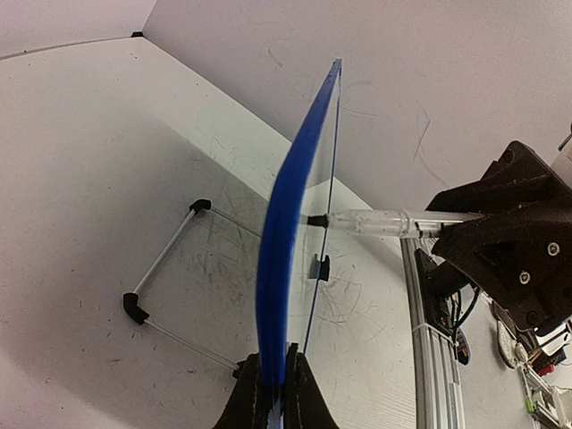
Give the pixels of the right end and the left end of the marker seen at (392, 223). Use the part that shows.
(483, 223) and (300, 222)

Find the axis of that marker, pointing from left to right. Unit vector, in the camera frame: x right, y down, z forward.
[0.98, 0.02, 0.19]

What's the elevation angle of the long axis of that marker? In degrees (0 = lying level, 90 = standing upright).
26 deg

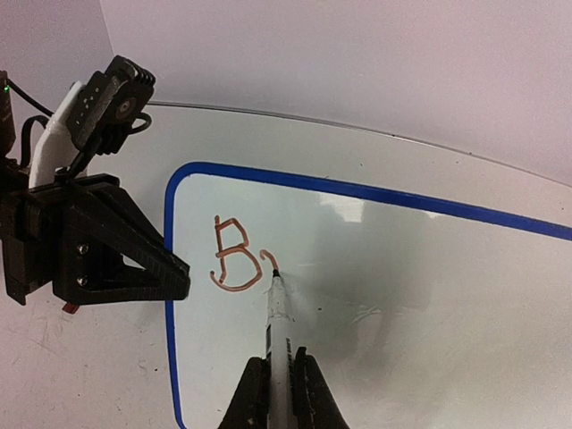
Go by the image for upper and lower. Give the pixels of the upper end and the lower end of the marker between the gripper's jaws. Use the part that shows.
(277, 270) and (281, 428)

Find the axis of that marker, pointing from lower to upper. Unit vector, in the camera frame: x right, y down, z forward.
[-0.04, -0.19, 0.98]

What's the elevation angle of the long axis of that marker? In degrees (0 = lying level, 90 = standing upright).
35 deg

